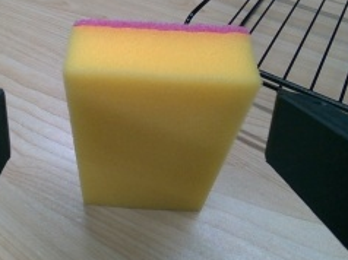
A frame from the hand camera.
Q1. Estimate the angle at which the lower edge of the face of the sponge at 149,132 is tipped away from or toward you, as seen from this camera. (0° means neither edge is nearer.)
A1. away by 53 deg

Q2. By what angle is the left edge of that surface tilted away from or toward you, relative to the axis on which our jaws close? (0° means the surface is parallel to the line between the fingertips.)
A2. away by 4 deg

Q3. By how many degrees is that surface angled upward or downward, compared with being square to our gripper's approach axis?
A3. down by 29 deg

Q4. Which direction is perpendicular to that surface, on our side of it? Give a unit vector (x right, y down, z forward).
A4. [0.05, 0.80, -0.60]

